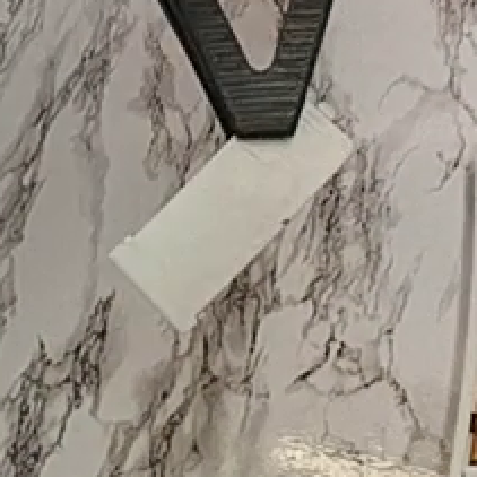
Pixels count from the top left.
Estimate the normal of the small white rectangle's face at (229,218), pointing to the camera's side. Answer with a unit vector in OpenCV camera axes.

[0.00, -0.13, -0.99]

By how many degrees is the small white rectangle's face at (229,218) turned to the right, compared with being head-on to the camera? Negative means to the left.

0

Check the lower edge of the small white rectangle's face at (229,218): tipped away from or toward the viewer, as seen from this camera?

toward the viewer

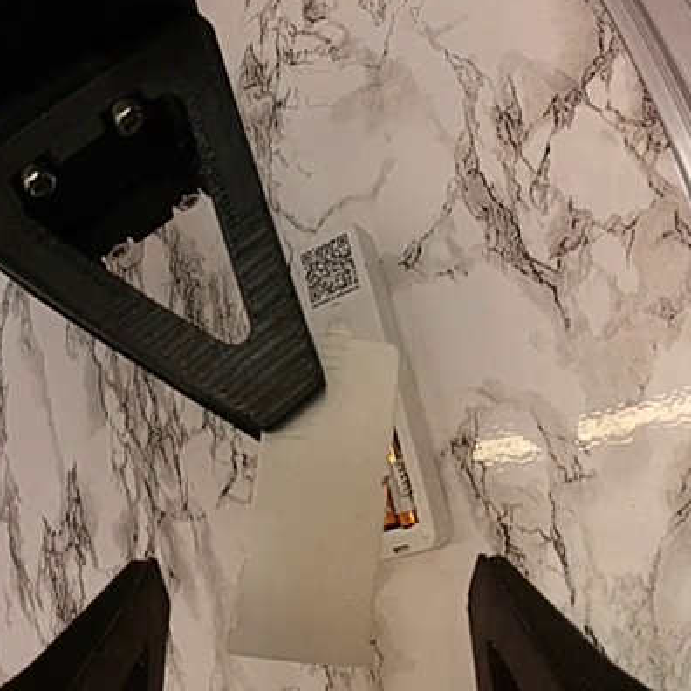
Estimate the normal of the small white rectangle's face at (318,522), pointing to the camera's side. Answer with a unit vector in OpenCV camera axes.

[0.04, -0.20, -0.98]

